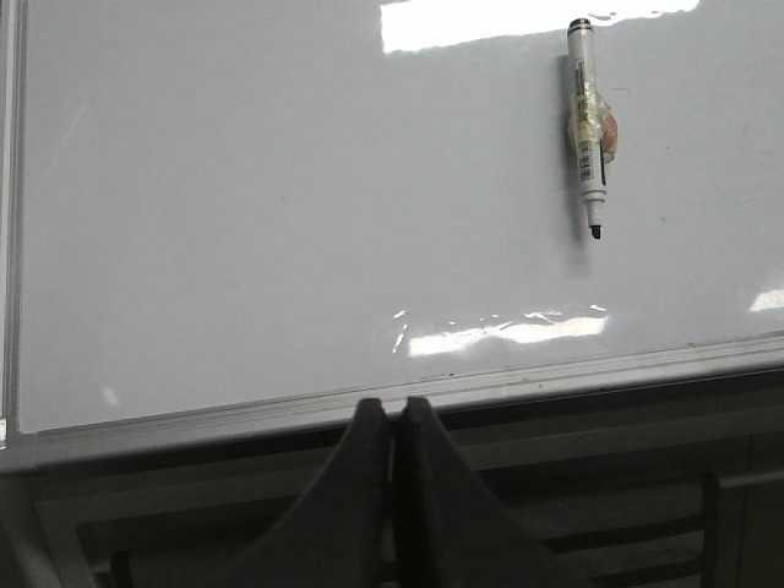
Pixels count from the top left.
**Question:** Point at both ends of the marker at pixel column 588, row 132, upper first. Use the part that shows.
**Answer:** column 579, row 18 and column 596, row 238

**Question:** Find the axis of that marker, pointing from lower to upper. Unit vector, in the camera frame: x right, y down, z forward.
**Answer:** [0.00, -0.98, 0.19]

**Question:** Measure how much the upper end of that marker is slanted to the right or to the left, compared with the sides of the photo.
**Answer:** Left by 5 degrees

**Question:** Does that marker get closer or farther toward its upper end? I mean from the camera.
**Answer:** Farther

